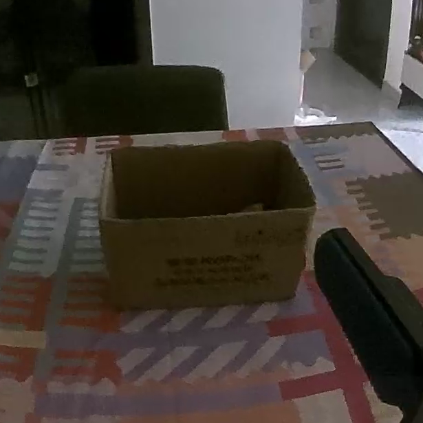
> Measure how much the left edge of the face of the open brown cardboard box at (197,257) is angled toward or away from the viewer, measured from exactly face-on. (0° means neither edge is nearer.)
6° toward.
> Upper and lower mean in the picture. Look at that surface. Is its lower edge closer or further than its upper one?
Further.
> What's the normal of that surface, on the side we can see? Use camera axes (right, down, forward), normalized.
(0.11, 0.63, -0.77)
